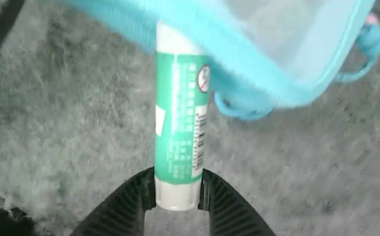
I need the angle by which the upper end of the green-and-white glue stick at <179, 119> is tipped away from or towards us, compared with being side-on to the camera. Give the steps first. Ends: upper <182, 23>; lower <176, 210>
Axis, lower to upper (right, down, forward): x=0.05, y=-0.94, z=-0.34
Result: 23° towards us
